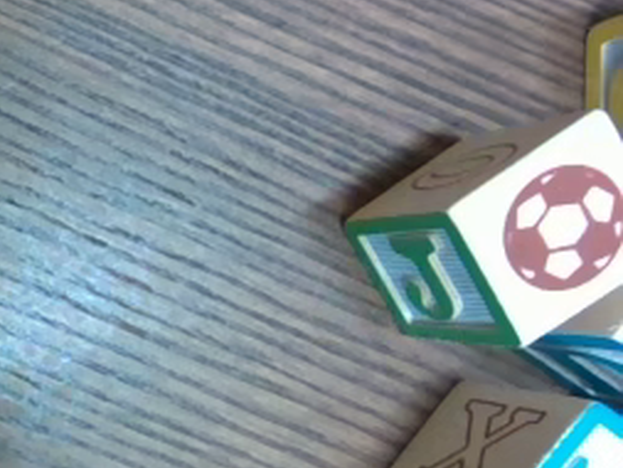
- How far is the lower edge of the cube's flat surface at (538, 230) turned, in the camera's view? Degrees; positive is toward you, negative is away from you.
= 1
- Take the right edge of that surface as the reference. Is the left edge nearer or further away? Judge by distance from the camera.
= nearer
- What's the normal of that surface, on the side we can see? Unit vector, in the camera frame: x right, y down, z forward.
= (0.51, -0.03, -0.86)
